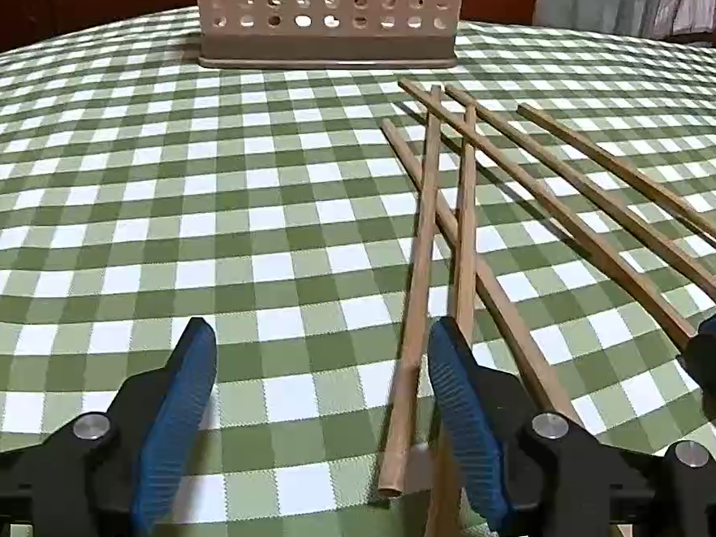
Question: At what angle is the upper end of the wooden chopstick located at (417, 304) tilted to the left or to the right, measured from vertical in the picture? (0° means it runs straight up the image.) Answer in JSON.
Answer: {"direction": "right", "degrees": 7}

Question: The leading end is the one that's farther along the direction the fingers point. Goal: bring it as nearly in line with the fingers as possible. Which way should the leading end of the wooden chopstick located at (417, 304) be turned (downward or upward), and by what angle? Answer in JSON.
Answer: {"turn": "down", "degrees": 23}

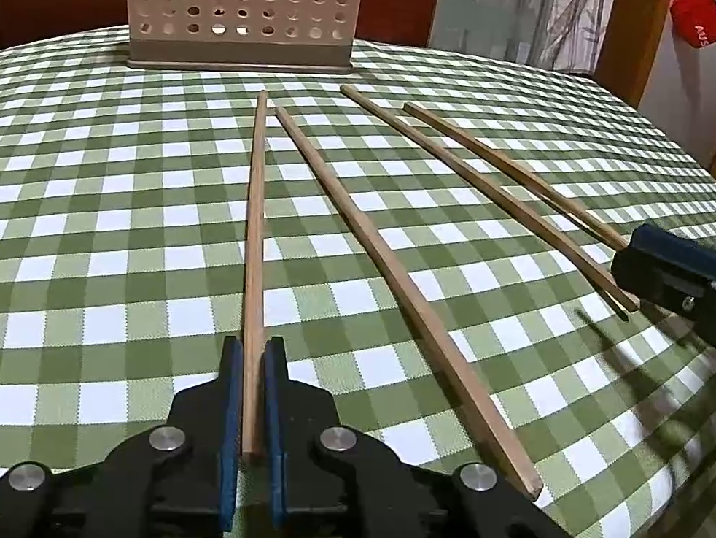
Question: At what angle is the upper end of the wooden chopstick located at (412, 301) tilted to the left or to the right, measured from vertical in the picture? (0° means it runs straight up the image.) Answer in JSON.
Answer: {"direction": "left", "degrees": 33}

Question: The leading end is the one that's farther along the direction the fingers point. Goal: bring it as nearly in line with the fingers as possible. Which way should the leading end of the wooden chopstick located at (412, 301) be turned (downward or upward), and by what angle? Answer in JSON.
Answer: {"turn": "down", "degrees": 25}

